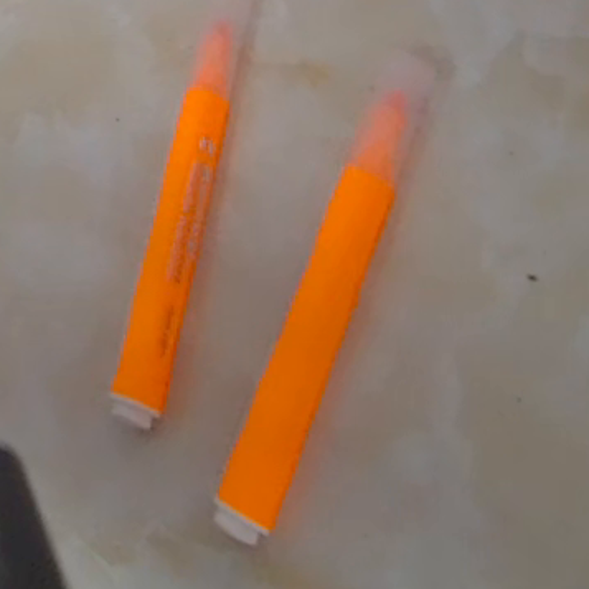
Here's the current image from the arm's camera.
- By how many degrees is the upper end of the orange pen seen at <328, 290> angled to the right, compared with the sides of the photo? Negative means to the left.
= 21
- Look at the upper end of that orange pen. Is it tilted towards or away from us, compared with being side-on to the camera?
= away
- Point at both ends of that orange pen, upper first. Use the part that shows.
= <417, 57> and <235, 537>
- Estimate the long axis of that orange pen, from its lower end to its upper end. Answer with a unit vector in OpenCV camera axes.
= x=0.41, y=-0.90, z=0.16
